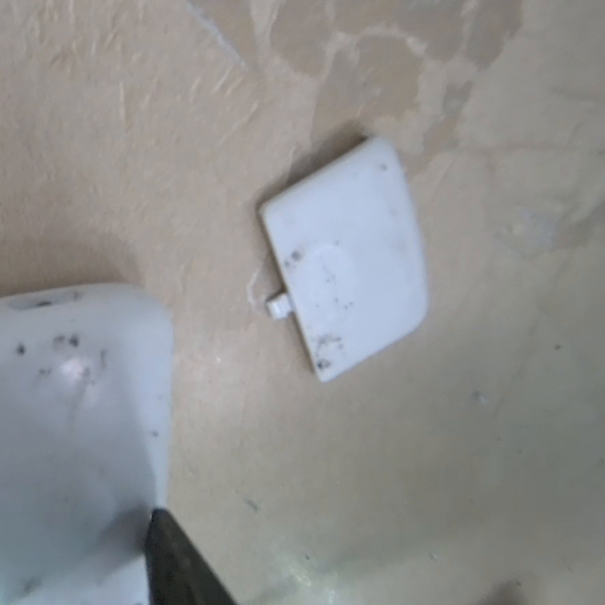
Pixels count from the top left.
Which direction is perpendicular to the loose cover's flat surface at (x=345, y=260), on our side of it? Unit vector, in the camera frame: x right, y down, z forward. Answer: [0.63, 0.34, -0.70]
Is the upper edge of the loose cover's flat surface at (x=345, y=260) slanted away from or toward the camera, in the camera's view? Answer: Toward
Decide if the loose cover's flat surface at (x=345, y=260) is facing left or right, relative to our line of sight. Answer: Right
